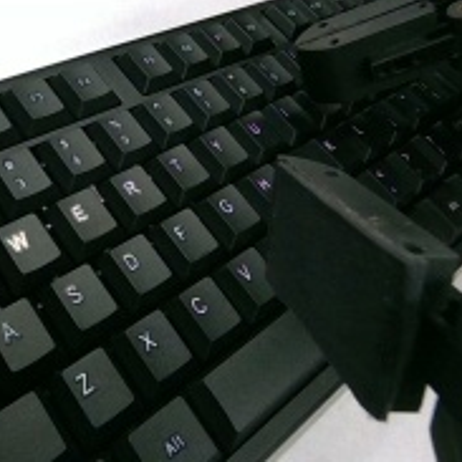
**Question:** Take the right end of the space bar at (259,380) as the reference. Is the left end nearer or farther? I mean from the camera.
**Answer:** Nearer

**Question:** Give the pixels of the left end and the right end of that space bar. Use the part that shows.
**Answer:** (208,429) and (309,332)

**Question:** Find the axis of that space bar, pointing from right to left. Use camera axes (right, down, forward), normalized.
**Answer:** [-0.61, 0.43, -0.66]

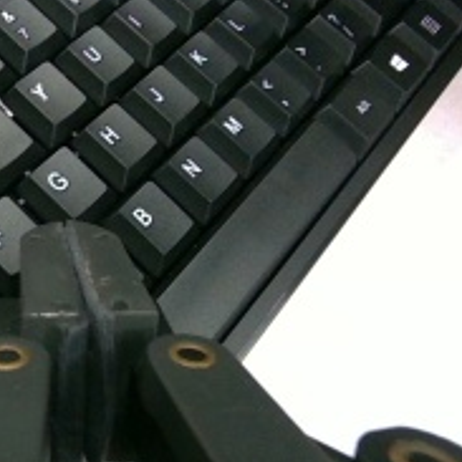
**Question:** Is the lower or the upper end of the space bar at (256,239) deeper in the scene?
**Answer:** The upper end

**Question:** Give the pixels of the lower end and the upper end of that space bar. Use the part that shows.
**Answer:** (179,334) and (341,134)

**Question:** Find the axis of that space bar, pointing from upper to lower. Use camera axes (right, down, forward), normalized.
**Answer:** [-0.50, 0.63, -0.60]

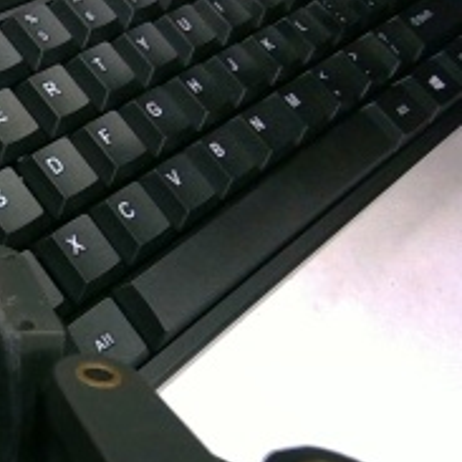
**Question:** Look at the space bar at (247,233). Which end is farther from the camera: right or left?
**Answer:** The right end

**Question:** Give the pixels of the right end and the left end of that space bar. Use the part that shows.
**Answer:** (387,119) and (133,326)

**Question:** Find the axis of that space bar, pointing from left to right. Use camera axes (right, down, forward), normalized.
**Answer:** [0.50, -0.45, 0.74]

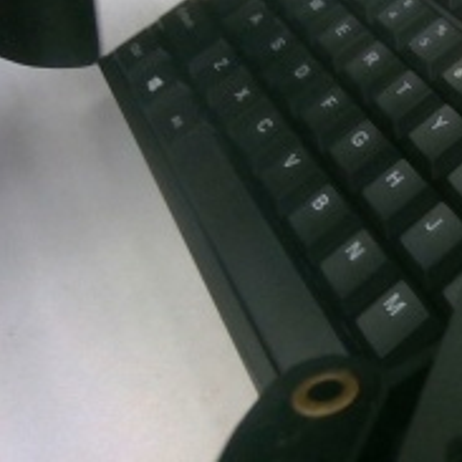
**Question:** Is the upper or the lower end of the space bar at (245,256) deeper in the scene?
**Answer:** The upper end

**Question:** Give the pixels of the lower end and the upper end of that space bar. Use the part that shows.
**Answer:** (302,376) and (186,132)

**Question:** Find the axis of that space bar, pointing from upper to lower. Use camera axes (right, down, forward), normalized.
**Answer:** [0.31, 0.69, -0.65]

